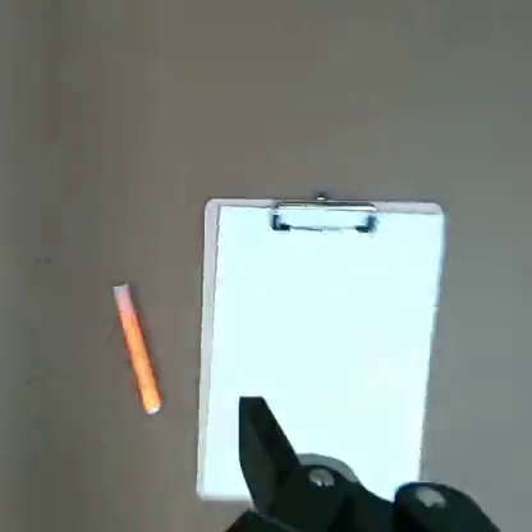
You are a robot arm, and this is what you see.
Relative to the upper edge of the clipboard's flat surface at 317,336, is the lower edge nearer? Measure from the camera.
no
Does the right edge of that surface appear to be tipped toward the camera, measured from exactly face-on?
no
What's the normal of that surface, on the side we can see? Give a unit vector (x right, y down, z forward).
(0.20, 0.18, -0.96)
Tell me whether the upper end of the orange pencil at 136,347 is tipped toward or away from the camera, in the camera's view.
toward
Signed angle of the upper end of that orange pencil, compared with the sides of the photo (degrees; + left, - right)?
15
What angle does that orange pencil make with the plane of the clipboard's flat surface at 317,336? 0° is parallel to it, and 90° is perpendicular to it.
3°
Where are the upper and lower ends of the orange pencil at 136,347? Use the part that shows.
119,284 and 155,413
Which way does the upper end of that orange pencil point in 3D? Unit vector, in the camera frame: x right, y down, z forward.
(-0.23, -0.96, -0.18)
